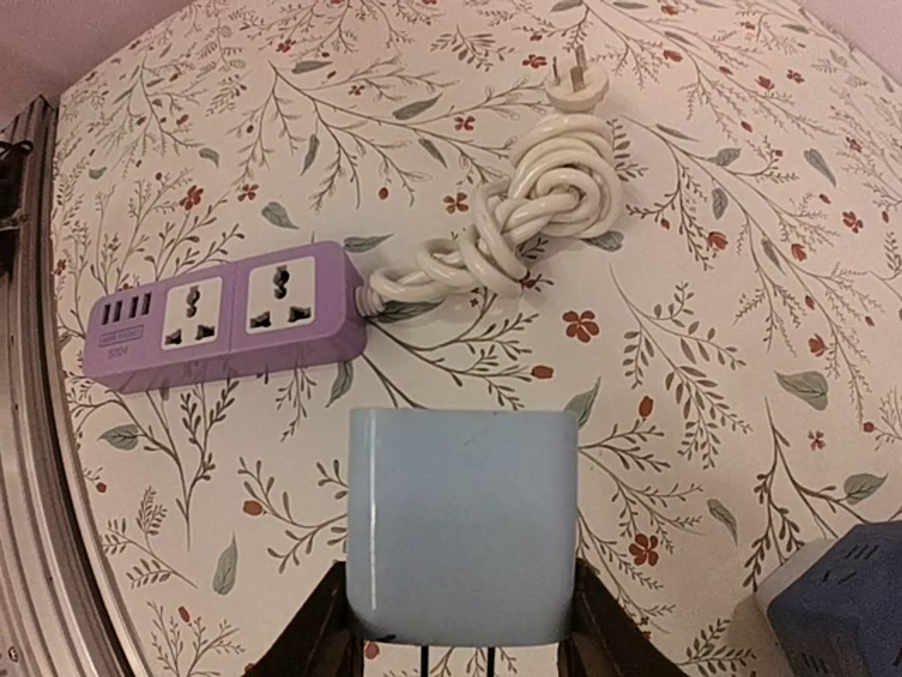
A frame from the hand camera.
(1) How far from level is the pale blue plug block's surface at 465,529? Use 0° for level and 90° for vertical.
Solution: 10 degrees
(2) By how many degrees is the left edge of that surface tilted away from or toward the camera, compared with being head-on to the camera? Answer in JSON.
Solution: {"direction": "away", "degrees": 1}
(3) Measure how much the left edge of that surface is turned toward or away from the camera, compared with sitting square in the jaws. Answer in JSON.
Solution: {"direction": "away", "degrees": 2}
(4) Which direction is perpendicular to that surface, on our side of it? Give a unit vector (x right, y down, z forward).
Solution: x=-0.04, y=-0.22, z=-0.97
